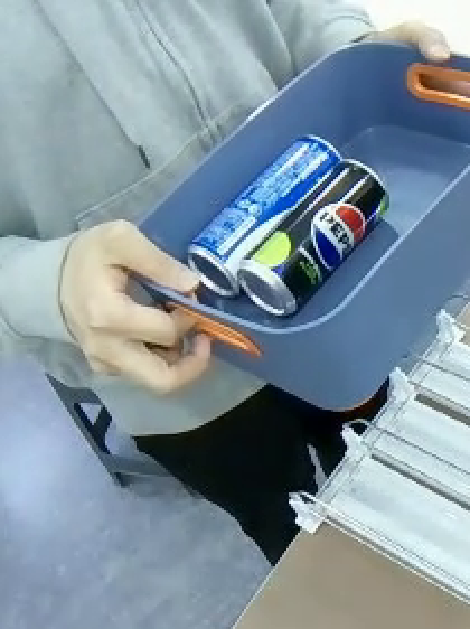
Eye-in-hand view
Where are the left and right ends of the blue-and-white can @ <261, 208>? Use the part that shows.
<194, 275> and <329, 144>
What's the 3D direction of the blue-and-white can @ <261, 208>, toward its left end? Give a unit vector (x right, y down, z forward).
[-0.65, 0.70, -0.29]
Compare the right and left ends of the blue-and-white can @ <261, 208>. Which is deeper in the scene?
right
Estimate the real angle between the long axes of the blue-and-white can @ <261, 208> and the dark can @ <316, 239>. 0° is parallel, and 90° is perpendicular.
3 degrees
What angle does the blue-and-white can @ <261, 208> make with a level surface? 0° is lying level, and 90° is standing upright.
0 degrees
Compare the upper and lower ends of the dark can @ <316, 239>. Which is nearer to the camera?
lower
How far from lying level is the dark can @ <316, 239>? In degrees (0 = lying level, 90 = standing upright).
2 degrees
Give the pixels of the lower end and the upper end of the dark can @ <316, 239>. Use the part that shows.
<255, 303> and <379, 178>
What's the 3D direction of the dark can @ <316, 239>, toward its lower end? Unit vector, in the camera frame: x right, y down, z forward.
[-0.64, 0.69, -0.34]
